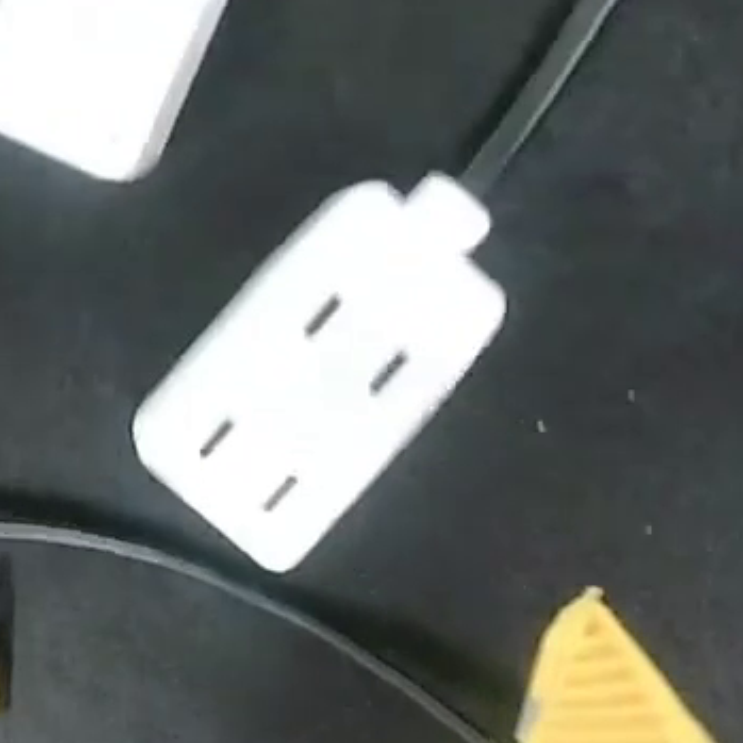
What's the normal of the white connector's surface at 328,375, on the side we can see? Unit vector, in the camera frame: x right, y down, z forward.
[0.15, 0.08, -0.99]

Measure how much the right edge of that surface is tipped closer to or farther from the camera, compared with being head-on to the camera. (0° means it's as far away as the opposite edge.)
6 degrees farther from the camera.

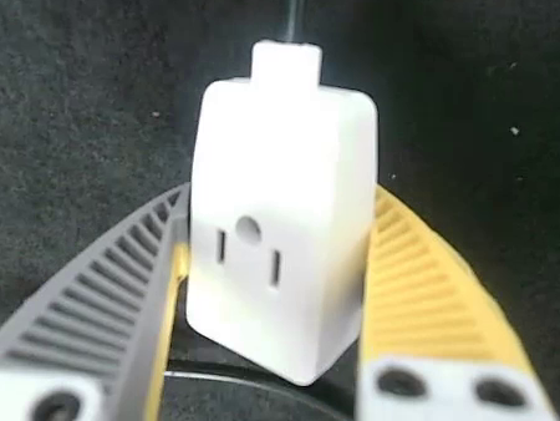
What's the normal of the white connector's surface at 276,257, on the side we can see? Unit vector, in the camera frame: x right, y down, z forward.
[-0.40, 0.25, -0.88]

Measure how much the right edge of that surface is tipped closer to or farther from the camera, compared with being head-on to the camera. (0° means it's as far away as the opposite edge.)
25 degrees closer to the camera.

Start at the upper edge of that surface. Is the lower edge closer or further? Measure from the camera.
Further.

